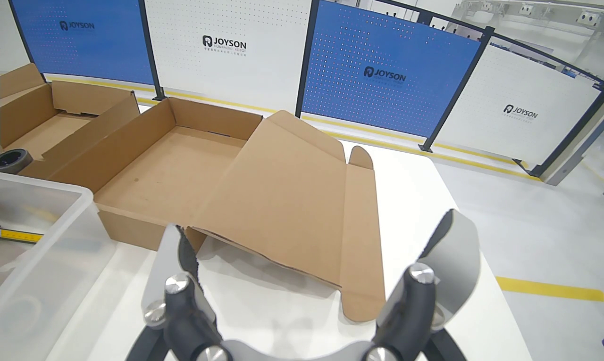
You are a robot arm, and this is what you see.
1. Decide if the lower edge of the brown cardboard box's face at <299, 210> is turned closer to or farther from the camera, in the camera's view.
closer
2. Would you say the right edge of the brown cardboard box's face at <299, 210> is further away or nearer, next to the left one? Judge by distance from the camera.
further away
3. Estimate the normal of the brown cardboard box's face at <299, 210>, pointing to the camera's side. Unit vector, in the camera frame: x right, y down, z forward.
x=0.43, y=-0.68, z=-0.59
